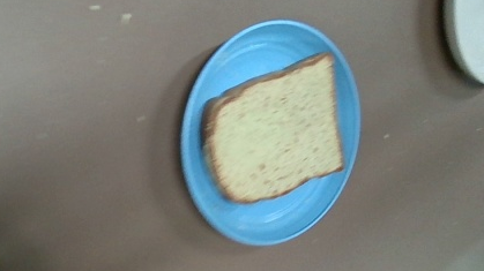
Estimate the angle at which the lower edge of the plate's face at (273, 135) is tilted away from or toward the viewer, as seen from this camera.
4 degrees away

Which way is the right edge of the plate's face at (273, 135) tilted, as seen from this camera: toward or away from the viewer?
Away

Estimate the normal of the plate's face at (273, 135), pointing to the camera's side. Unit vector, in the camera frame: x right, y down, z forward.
[0.53, 0.06, -0.85]

